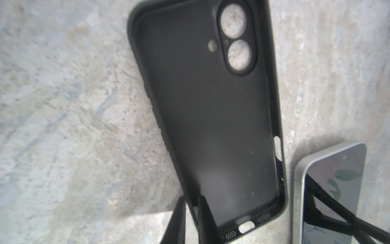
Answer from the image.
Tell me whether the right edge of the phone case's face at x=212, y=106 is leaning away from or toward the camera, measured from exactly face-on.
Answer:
away from the camera
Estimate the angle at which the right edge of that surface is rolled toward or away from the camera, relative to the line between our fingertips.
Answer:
12° away from the camera
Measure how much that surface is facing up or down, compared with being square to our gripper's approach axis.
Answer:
16° up
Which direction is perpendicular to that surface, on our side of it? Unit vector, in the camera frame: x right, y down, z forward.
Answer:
x=0.25, y=0.16, z=-0.95
